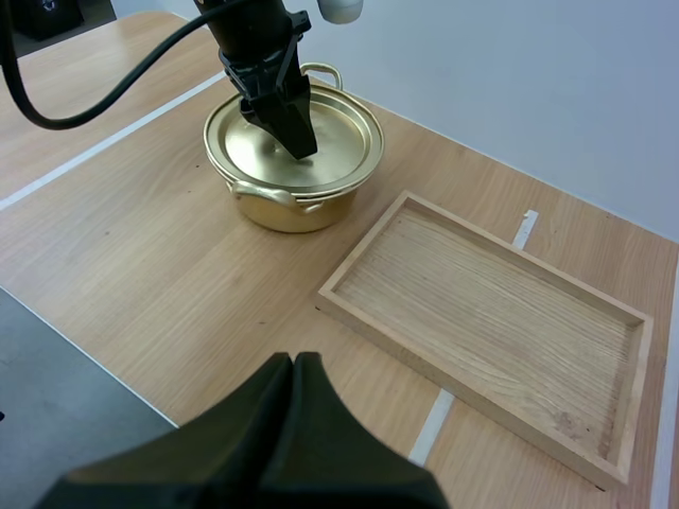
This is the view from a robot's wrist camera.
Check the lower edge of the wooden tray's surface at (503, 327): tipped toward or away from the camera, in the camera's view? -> toward the camera
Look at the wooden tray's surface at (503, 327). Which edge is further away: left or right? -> the right edge
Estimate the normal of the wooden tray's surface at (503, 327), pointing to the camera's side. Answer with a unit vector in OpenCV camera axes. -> x=0.09, y=-0.59, z=-0.80
